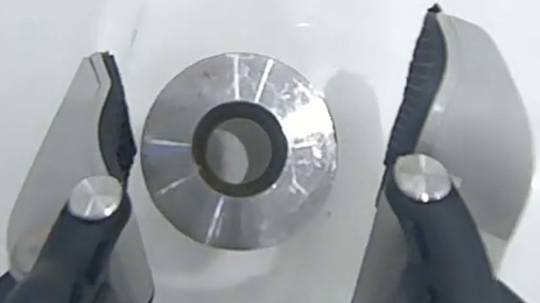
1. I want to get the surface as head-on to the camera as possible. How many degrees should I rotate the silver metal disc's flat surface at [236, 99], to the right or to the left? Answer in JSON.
{"turn": "right", "degrees": 5}
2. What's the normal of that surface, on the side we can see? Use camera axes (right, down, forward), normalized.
[-0.02, 0.01, -1.00]
